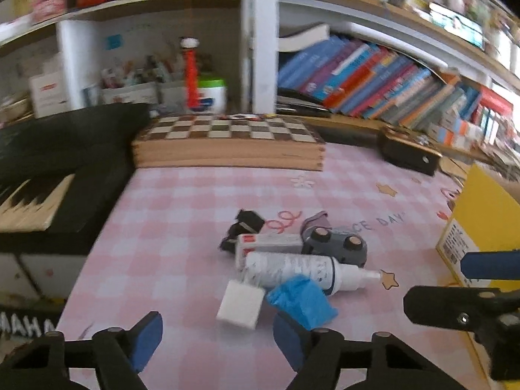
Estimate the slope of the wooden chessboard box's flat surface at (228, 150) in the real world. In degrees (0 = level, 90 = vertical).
83 degrees.
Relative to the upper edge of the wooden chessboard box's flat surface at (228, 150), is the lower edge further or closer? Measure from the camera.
Further.
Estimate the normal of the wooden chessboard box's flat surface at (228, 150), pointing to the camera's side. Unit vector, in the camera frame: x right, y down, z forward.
(0.09, 0.41, -0.91)
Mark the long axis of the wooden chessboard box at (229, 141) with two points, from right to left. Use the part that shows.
(324, 147) and (133, 144)
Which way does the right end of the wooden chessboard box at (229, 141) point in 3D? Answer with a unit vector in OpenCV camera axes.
(0.99, 0.03, 0.10)
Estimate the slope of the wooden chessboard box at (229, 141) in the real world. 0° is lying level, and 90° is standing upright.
0 degrees.
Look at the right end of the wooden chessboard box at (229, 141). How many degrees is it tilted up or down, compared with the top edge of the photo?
Down by 1 degree.
